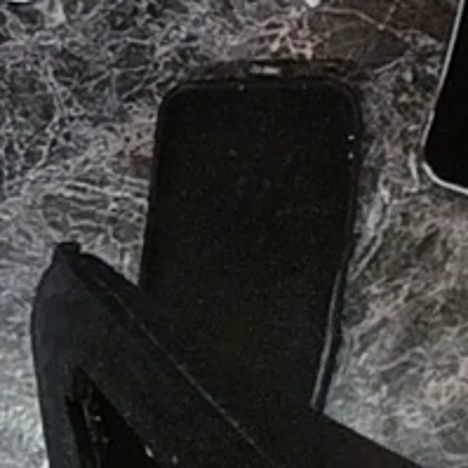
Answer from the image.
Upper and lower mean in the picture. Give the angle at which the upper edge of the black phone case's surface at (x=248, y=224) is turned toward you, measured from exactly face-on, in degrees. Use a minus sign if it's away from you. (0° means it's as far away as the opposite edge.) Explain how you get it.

Normal (right, down, forward): (-0.15, 0.12, -0.98)
Result: 7

